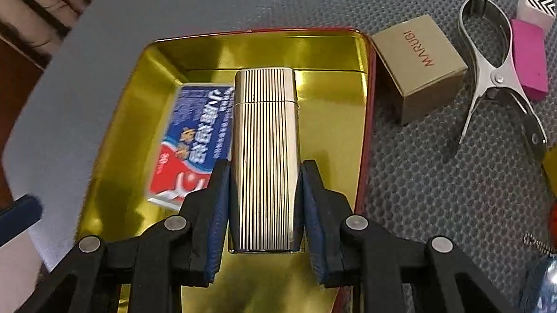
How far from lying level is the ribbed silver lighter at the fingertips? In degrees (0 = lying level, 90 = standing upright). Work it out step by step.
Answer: Ends: lower x=263, y=253; upper x=266, y=67
Axis, upper to lower (right, down, forward): x=0.00, y=0.97, z=-0.23
Up: x=-0.30, y=-0.27, z=-0.91
Result: 3°
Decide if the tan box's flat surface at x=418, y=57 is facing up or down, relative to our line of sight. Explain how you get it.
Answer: Normal (right, down, forward): x=-0.29, y=-0.27, z=-0.92
Result: up
